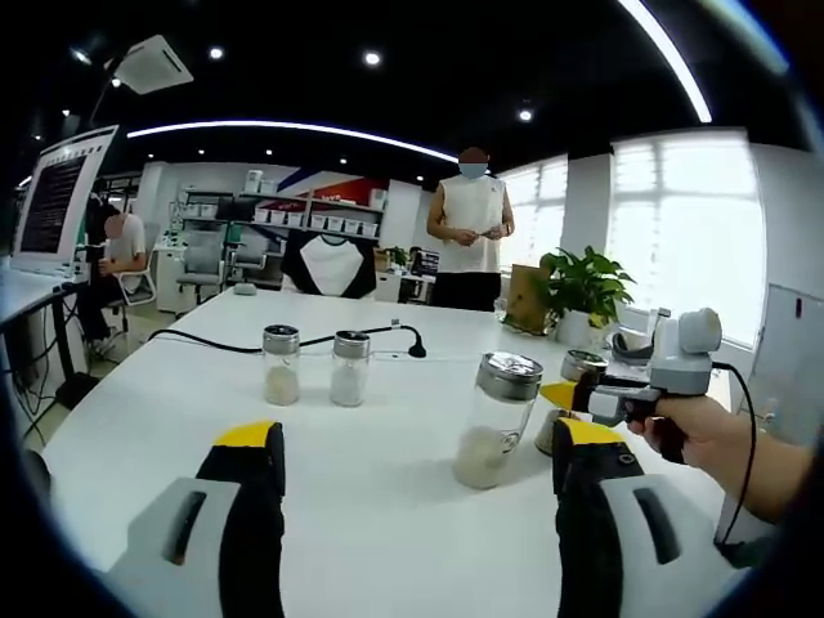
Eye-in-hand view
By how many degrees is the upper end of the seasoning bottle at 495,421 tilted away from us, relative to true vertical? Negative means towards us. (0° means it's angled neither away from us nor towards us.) 2
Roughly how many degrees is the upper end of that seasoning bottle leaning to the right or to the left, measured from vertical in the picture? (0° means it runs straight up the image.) To the right by 19°.
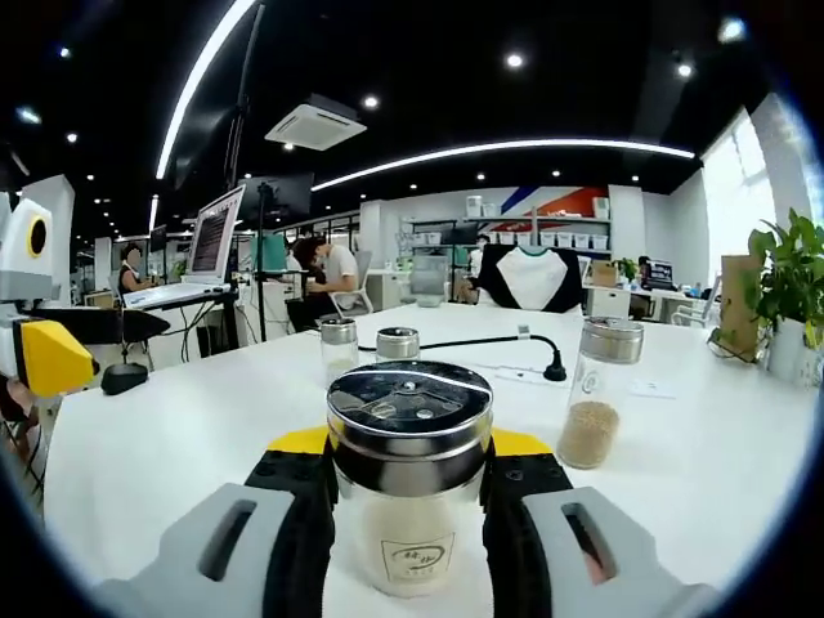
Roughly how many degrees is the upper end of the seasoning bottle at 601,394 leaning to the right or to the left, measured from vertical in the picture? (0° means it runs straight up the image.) To the right by 14°.
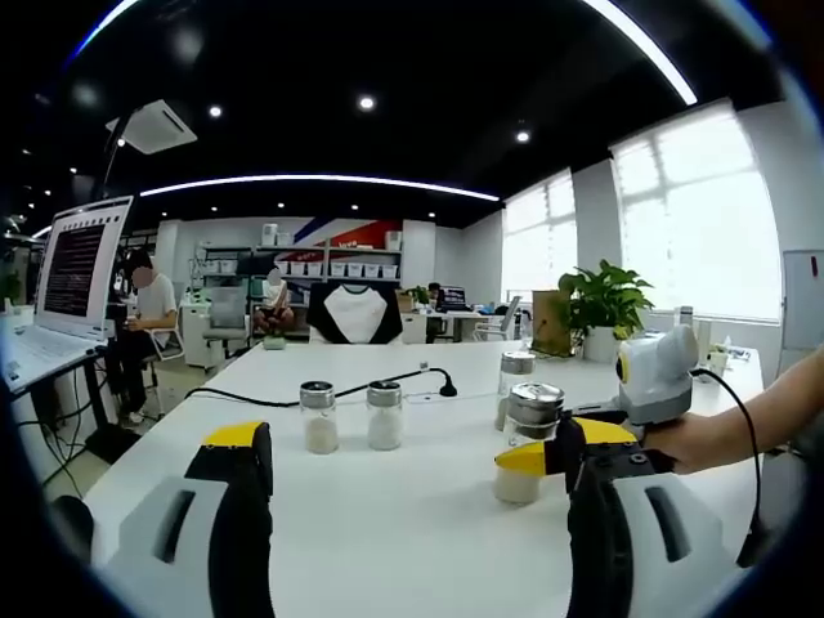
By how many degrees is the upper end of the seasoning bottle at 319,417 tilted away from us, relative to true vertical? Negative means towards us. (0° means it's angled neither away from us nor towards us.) 2
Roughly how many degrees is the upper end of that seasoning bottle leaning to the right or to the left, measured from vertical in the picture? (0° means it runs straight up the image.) To the left by 6°.
